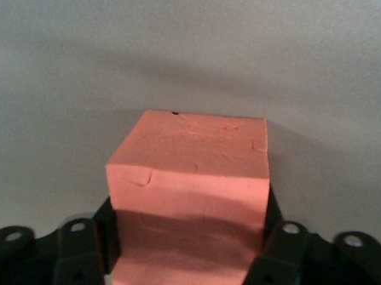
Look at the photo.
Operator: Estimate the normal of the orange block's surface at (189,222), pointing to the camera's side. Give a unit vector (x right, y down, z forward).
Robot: [-0.14, 0.47, -0.87]
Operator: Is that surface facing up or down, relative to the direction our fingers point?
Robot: down
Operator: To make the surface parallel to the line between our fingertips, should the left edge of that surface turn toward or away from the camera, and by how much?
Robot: turn it 4 degrees toward the camera
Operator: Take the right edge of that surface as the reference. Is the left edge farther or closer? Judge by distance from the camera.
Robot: farther
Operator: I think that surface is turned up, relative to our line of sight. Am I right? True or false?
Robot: false
